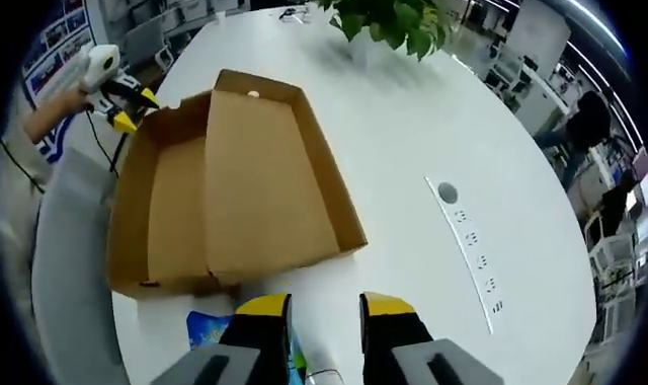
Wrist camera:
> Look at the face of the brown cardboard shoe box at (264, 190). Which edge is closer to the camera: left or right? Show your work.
Normal (right, down, forward): [0.53, -0.55, -0.64]
Result: the left edge
